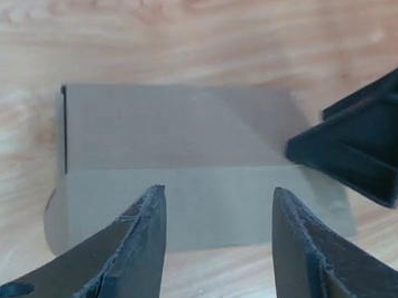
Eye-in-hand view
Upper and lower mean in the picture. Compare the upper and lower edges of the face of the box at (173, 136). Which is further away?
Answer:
Upper.
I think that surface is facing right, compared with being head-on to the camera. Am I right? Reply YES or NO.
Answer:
YES
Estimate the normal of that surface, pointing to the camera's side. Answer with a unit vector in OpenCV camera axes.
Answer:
[0.18, -0.75, -0.63]
